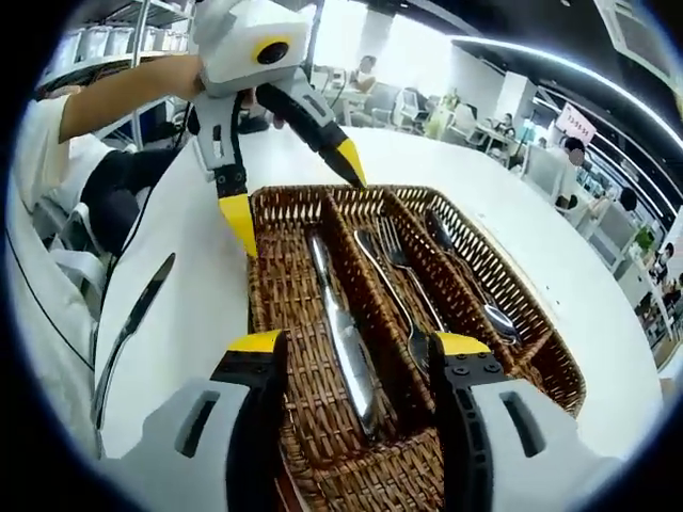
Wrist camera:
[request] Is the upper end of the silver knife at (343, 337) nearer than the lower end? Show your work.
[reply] Ends: upper (313, 234); lower (379, 435)
Axis, lower to upper (right, down, forward): x=-0.27, y=-0.73, z=0.63
Result: Nope.
